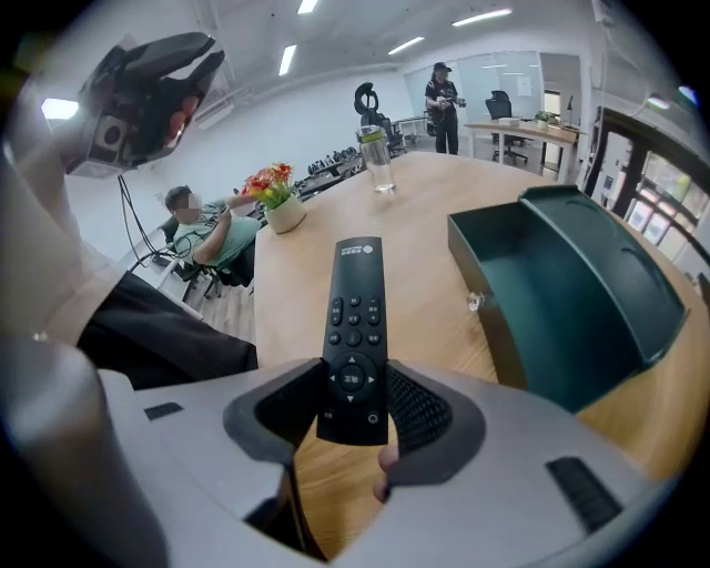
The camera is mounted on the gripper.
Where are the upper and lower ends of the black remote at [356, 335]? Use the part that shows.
[358, 237] and [352, 445]
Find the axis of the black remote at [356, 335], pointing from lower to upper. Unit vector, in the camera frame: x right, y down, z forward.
x=0.03, y=-0.89, z=0.45
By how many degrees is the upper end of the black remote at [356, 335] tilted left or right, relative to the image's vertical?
2° right
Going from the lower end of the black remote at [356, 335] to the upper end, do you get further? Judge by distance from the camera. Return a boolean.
true
